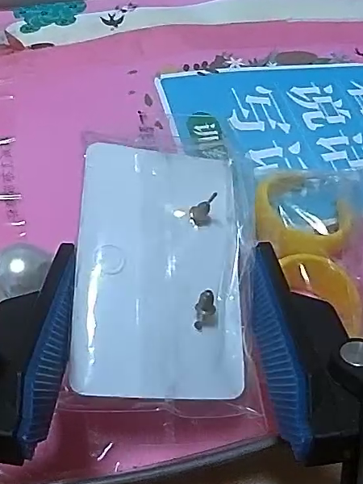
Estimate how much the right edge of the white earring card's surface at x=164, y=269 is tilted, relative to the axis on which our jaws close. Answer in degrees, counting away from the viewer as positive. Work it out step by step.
Normal (right, down, forward): x=0.27, y=-0.35, z=-0.90
Line between the fingertips: x=1.00, y=0.00, z=0.05
Result: 13

